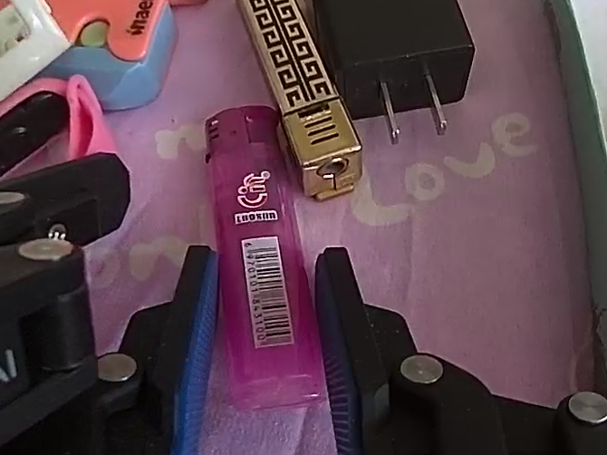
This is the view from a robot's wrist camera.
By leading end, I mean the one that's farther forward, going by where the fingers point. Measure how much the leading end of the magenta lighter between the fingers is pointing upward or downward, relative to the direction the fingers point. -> 33° upward
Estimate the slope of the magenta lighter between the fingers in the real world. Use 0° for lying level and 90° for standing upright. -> 6°
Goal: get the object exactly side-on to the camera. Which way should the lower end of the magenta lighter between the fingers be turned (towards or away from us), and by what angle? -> turn it 30° away from us
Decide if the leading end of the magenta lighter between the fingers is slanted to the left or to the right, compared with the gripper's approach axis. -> to the left
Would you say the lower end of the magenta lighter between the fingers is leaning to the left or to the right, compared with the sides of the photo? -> to the right
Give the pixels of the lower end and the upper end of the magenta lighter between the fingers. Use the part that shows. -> (285,407) and (238,107)
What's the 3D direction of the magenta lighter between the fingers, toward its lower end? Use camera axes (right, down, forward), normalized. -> x=0.18, y=0.85, z=-0.50
